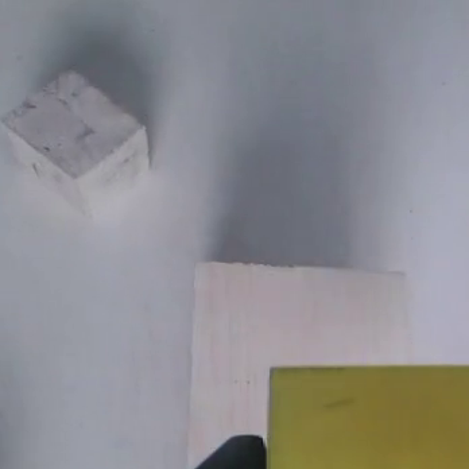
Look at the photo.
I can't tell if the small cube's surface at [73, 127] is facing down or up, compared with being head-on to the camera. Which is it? up
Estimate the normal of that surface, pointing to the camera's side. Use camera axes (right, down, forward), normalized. (0.06, -0.42, -0.90)
